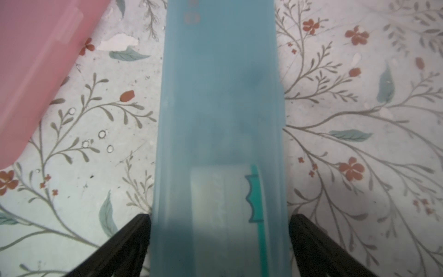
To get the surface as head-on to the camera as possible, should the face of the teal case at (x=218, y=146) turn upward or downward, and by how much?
Turn it downward by 7°
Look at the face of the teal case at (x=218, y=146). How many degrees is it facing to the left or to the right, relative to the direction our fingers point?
To the left by 1°
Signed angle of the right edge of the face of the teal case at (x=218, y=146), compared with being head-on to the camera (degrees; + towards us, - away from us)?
1
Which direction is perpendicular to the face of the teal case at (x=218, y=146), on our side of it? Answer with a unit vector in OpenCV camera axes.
x=0.00, y=-0.17, z=-0.99
